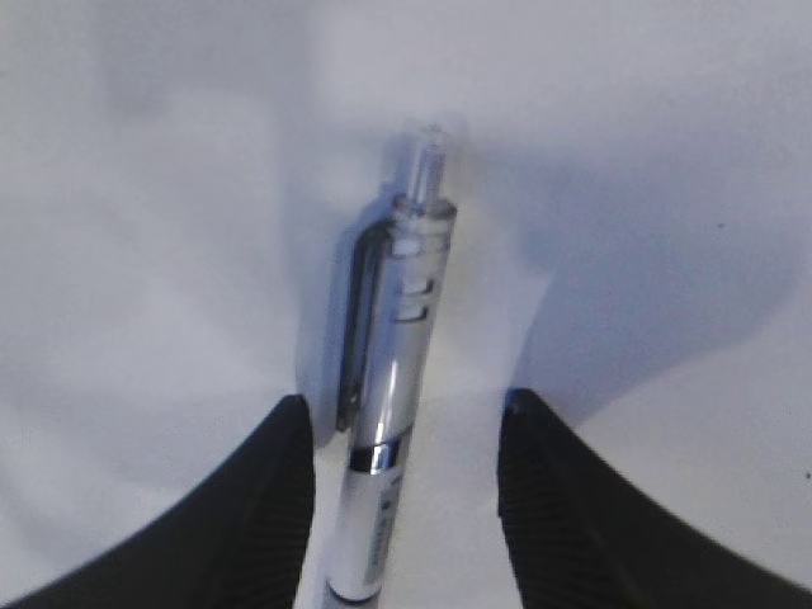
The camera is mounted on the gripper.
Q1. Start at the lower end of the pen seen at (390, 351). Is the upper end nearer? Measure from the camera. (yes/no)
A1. Yes.

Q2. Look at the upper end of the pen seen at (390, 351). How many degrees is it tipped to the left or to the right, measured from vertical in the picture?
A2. Right by 8°.

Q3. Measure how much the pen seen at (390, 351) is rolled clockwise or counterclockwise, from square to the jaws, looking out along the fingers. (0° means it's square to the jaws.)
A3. CW by 8°.

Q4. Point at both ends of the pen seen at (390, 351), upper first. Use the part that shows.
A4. (423, 125) and (353, 602)

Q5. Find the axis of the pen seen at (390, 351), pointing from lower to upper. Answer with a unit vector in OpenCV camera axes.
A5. [0.14, -0.92, -0.38]

